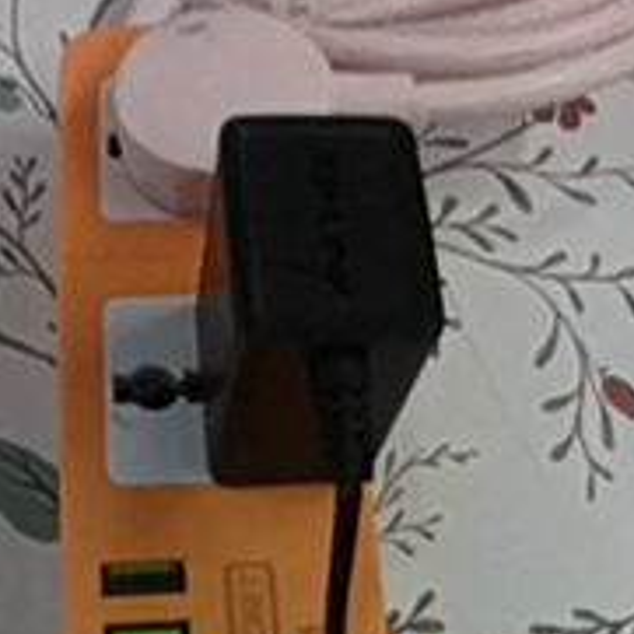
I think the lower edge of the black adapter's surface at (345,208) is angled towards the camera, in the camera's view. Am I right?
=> Yep.
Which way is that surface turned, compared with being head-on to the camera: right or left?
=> Right.
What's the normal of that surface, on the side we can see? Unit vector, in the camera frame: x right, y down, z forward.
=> x=0.10, y=-0.48, z=-0.87
